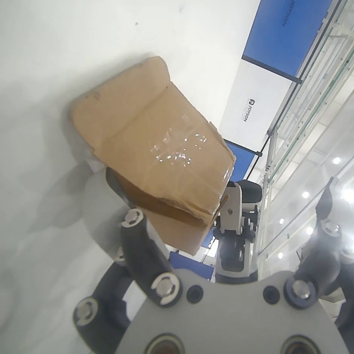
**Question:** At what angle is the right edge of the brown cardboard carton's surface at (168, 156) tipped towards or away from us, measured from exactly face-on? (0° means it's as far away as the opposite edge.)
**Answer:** away from us by 27°

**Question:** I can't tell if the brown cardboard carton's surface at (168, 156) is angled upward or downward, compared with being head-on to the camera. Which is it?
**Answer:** upward

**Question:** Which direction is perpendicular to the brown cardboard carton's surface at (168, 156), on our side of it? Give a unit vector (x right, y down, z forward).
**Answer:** (0.46, -0.21, -0.86)

